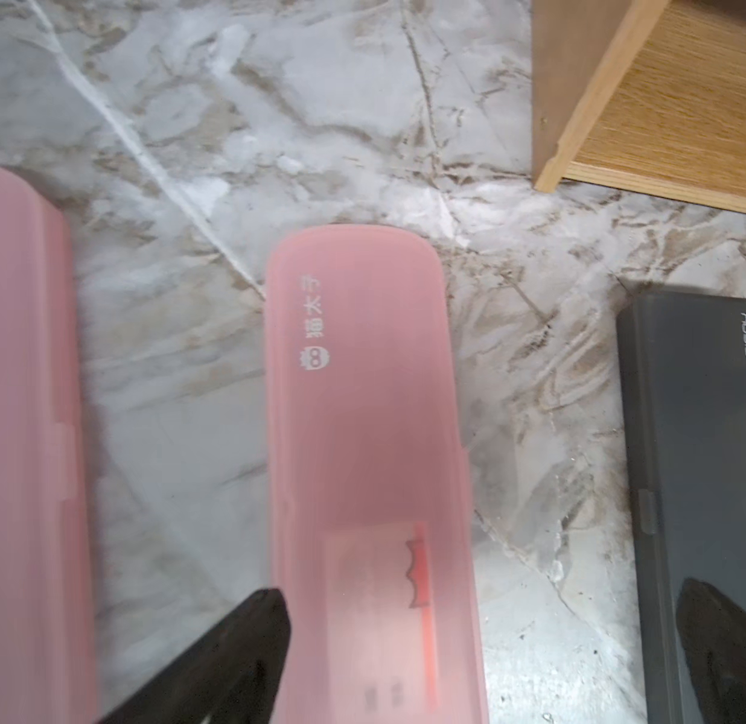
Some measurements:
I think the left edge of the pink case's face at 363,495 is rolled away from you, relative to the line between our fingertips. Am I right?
No.
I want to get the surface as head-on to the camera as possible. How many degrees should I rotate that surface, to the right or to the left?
Turn it right by 2 deg.
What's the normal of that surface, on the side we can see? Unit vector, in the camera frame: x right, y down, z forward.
(-0.01, -0.22, -0.98)
